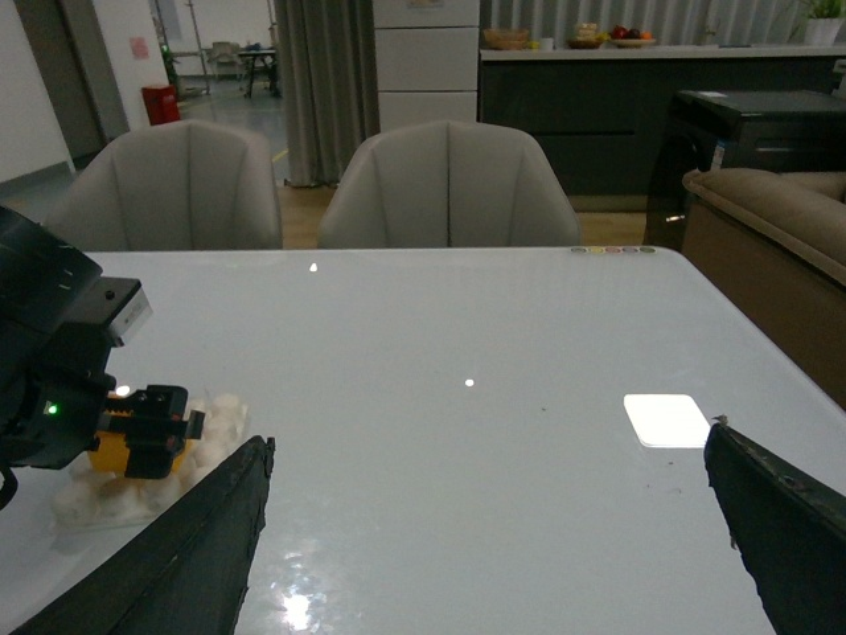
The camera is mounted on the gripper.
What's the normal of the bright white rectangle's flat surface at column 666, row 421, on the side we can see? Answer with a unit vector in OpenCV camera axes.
[0.00, -0.88, -0.48]
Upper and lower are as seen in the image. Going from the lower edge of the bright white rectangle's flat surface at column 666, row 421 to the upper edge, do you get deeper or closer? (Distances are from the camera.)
Deeper
